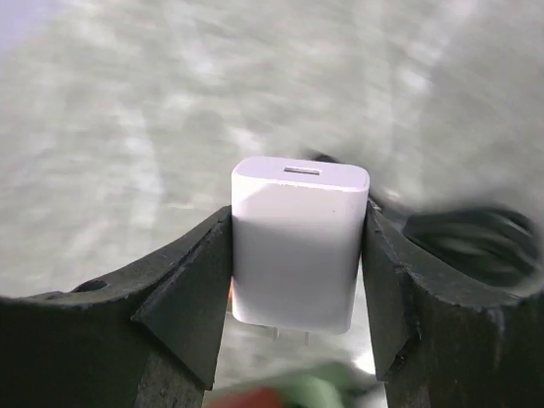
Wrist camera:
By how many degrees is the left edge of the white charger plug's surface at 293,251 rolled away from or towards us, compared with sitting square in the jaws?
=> away by 6 degrees
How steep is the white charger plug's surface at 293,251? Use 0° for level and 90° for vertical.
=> 26 degrees
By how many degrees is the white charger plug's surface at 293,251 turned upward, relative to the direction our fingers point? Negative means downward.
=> 33
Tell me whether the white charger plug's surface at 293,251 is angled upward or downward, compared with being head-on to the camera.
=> down
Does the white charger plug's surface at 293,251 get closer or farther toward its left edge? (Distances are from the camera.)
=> farther
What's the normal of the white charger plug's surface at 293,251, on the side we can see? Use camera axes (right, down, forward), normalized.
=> [-0.21, 0.37, -0.90]
